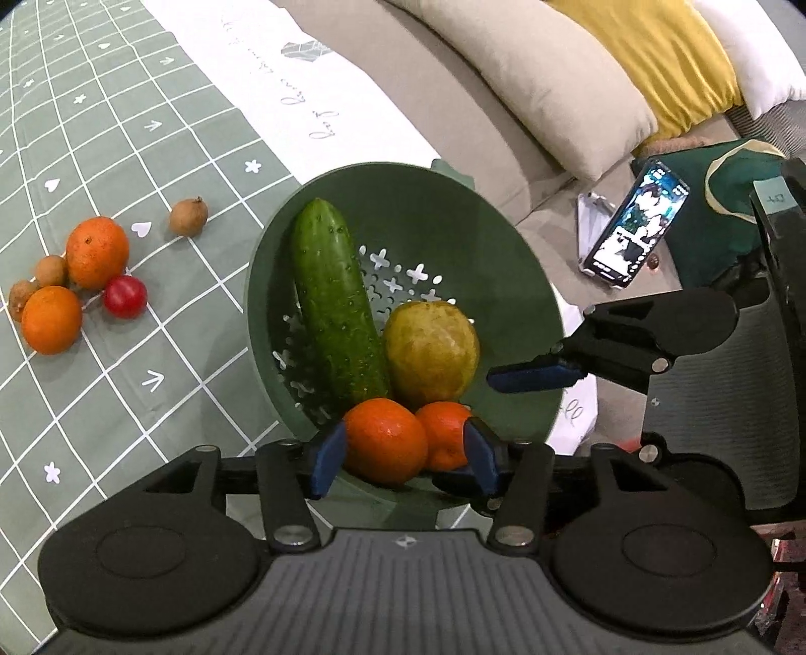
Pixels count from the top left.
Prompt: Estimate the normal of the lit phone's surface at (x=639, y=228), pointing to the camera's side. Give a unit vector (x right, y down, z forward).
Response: [-0.08, 0.64, -0.77]

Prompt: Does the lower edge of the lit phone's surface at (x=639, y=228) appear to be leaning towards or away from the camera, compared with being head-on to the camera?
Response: Away from the camera.

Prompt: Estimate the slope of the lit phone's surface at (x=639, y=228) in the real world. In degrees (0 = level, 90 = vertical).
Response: 64°.

